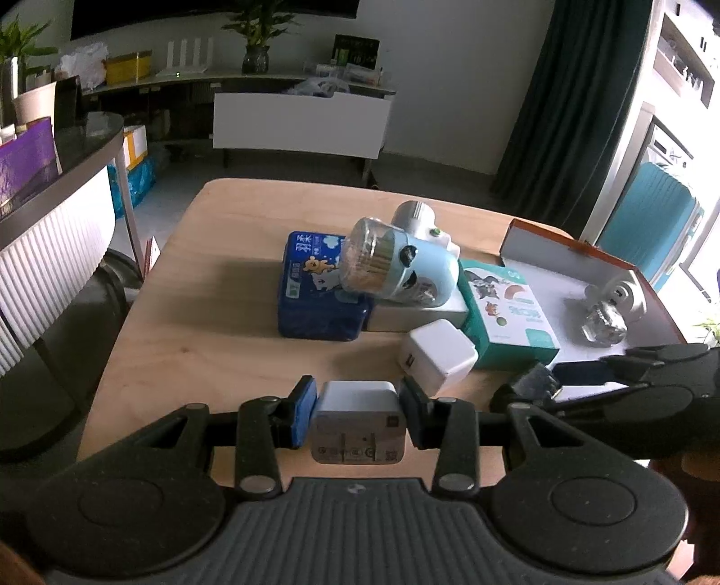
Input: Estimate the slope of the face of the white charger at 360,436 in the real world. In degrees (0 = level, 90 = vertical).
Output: 60 deg
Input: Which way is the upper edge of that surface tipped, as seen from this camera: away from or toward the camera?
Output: toward the camera
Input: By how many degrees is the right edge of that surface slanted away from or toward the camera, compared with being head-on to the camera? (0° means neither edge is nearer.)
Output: away from the camera by 1 deg
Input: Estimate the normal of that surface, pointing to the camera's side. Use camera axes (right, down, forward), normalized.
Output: (0.02, 0.18, -0.98)
